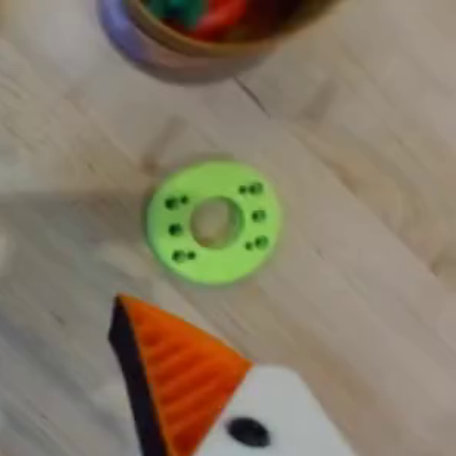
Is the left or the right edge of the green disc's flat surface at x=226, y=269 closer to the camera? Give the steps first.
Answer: Normal (right, down, forward): [0.37, 0.04, -0.93]
Result: left
